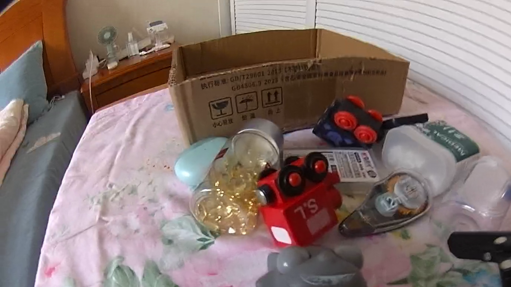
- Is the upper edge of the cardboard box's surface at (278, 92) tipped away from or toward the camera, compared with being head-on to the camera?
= toward
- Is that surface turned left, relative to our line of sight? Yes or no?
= no
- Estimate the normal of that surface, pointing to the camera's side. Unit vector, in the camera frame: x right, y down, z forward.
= x=0.27, y=0.49, z=-0.83
